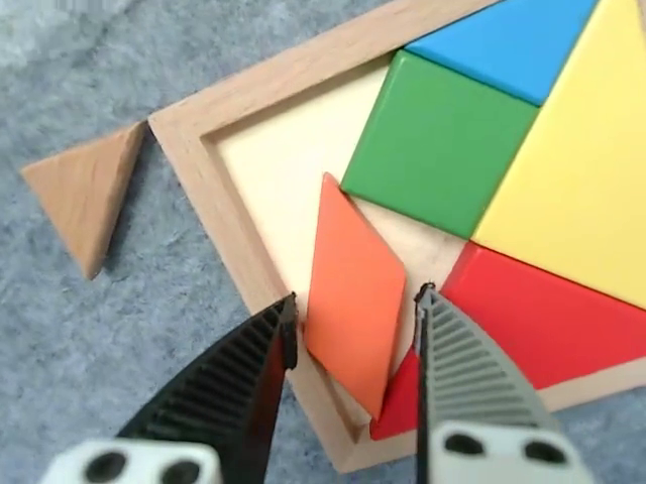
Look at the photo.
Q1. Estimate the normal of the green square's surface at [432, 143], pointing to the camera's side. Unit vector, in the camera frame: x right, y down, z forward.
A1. x=-0.07, y=0.30, z=-0.95

